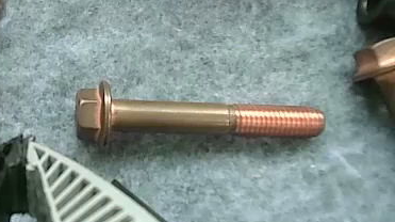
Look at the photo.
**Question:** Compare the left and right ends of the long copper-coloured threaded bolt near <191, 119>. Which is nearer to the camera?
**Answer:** Left

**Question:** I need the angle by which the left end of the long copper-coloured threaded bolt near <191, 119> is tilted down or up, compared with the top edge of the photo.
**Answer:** Up by 2 degrees

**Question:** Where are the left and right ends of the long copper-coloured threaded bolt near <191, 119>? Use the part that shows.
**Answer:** <76, 114> and <324, 123>

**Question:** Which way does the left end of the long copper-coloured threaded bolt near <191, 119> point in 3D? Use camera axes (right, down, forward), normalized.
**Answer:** (-0.94, -0.03, -0.34)

